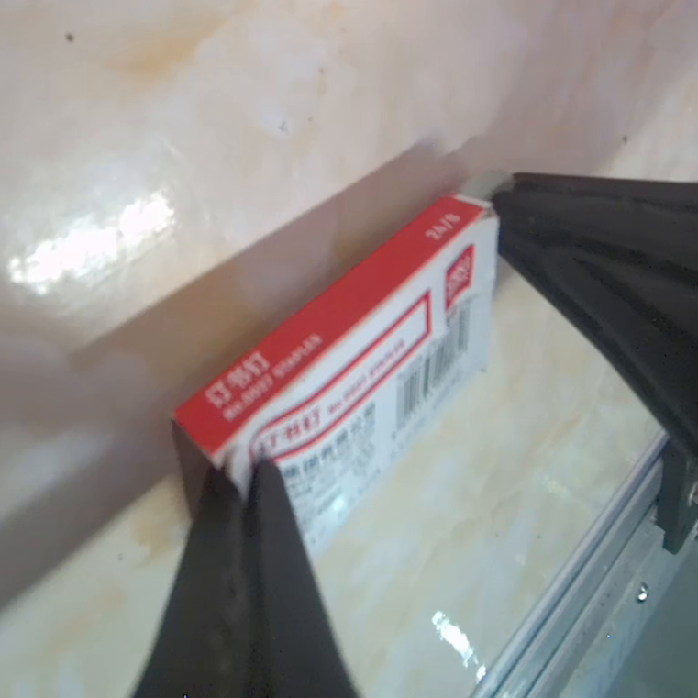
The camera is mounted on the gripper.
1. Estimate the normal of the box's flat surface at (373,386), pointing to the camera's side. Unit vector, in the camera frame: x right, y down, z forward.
(0.75, 0.40, -0.53)
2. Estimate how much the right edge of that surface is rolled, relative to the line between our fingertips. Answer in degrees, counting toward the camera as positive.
-39
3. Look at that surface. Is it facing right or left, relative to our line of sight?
Right.
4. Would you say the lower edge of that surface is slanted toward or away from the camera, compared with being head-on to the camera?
Away.
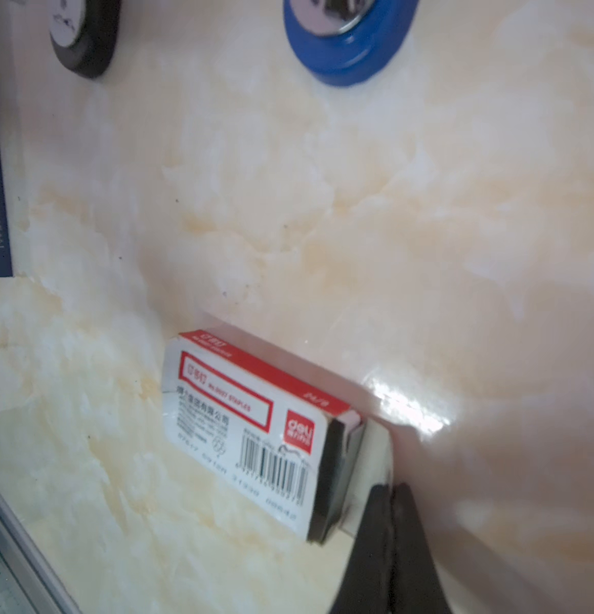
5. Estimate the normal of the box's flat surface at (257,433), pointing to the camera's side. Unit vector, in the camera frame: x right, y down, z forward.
(-0.63, 0.06, -0.77)
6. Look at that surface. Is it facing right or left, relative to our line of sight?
Left.
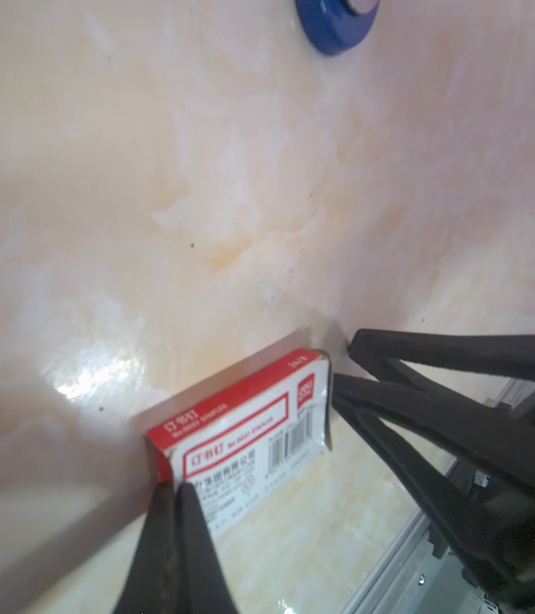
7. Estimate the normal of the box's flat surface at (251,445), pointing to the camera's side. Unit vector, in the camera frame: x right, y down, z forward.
(0.76, 0.17, -0.63)
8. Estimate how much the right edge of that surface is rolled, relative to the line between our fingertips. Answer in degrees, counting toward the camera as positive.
-34
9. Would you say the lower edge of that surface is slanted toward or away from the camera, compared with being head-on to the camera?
Away.
